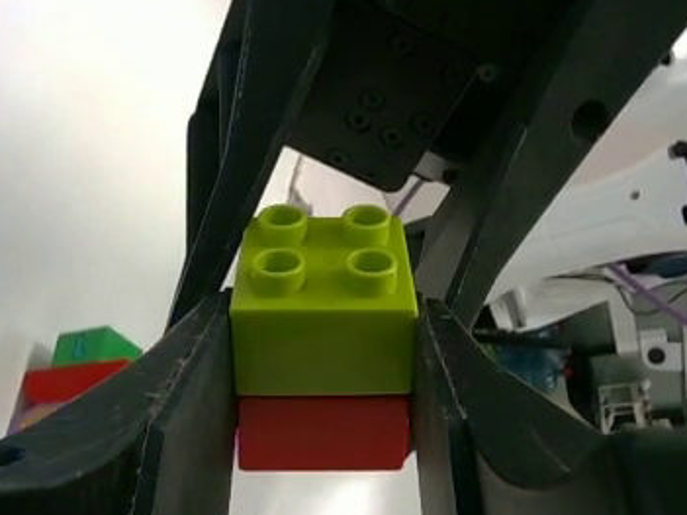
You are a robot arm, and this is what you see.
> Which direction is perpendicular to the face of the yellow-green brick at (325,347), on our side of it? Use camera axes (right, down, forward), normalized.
(0.01, 0.45, -0.89)
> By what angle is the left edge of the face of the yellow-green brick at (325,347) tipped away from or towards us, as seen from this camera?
Away from us by 1°.
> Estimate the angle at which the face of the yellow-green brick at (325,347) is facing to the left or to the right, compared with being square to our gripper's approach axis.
To the right by 2°.
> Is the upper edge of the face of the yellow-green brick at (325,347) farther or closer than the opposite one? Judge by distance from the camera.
Closer.
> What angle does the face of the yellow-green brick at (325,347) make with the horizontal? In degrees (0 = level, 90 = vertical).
75°.
